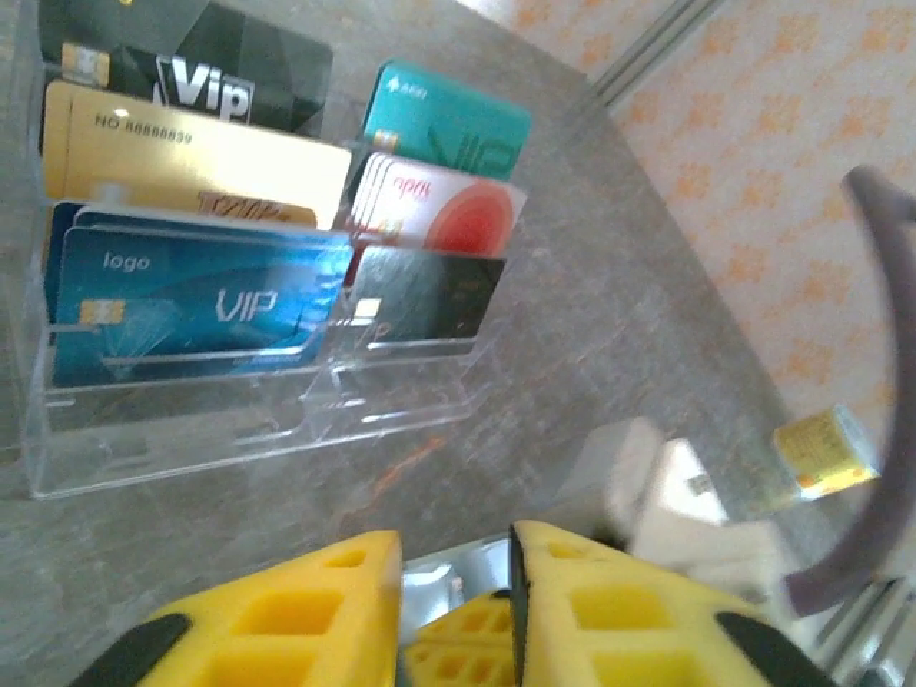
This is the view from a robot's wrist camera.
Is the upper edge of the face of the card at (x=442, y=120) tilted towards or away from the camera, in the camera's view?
towards
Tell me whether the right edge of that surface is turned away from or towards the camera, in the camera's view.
away
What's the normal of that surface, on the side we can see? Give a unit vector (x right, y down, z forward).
x=0.62, y=0.54, z=-0.57
